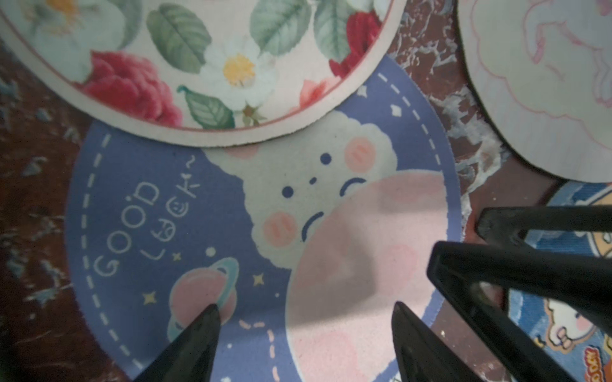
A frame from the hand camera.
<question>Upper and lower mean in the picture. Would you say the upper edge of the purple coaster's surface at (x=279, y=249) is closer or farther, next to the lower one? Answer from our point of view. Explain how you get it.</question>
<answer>Normal (right, down, forward): [0.15, 0.08, -0.98]
Result: closer</answer>
